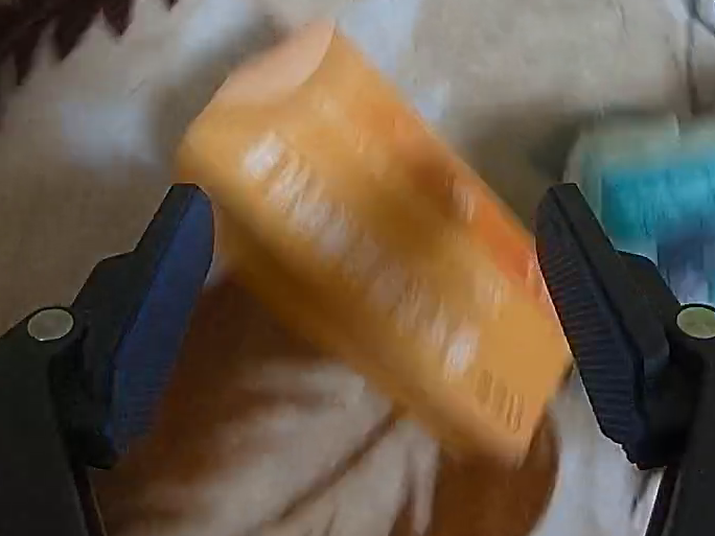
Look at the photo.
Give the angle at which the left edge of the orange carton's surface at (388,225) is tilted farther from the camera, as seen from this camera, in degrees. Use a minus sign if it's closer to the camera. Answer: -26
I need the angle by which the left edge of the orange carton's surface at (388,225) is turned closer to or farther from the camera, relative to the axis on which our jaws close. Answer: Closer to the camera by 24°
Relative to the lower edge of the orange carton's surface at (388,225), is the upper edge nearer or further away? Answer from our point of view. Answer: Further away
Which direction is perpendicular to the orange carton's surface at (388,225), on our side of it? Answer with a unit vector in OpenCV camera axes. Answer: x=0.39, y=-0.12, z=-0.91
